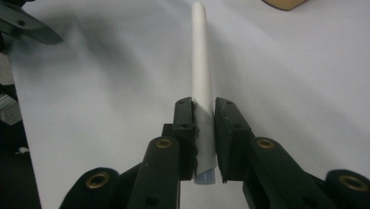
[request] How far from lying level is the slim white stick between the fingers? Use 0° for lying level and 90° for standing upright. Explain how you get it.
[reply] Ends: upper x=197, y=2; lower x=209, y=184
Axis, lower to upper (right, down, forward): [-0.01, -0.88, 0.47]
Up: [-0.20, -0.40, -0.89]
Result: 3 deg.
